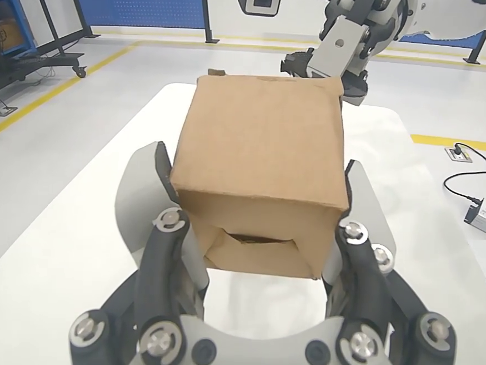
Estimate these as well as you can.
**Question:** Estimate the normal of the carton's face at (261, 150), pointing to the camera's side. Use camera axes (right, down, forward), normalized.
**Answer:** [-0.03, -0.60, -0.80]

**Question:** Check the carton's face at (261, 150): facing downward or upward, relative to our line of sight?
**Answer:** Upward

